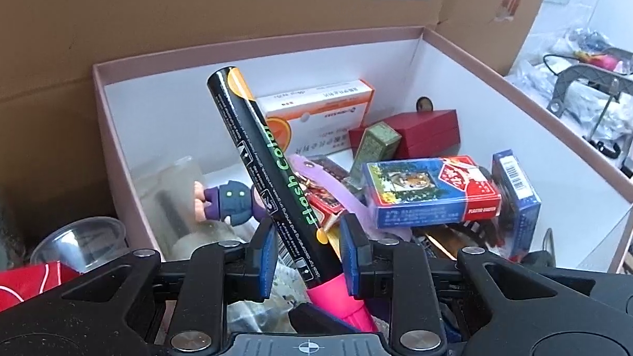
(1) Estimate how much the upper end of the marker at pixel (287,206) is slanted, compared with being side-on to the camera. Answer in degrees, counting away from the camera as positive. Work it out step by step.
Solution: Ends: upper (220,69); lower (358,339)
Axis, lower to upper (right, down, forward): x=-0.46, y=-0.89, z=0.06
Result: 2
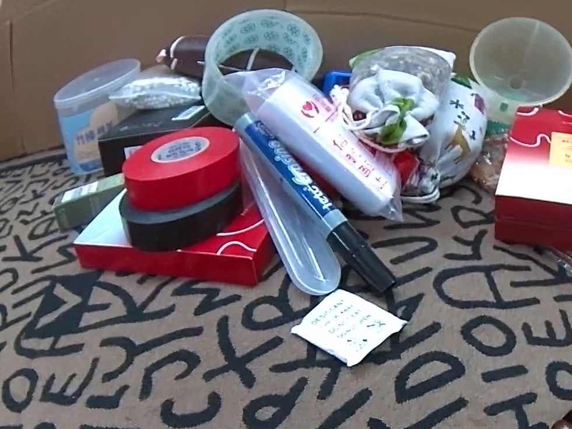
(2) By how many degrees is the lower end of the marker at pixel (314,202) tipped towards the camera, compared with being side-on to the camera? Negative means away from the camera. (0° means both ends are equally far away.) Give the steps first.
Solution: Ends: lower (388,290); upper (243,114)
Axis, upper to lower (right, down, forward): x=0.58, y=0.71, z=-0.40
Result: 24
